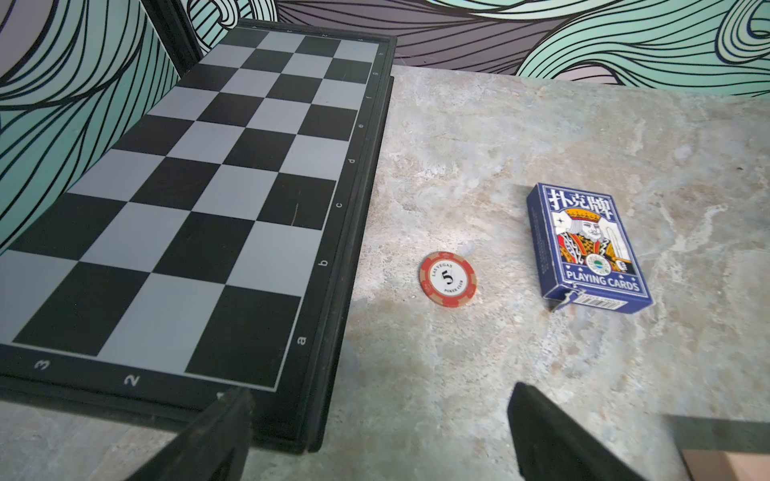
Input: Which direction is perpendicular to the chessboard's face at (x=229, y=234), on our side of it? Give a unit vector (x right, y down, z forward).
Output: [0.06, -0.57, -0.82]
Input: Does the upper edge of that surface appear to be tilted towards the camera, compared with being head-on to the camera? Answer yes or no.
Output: No
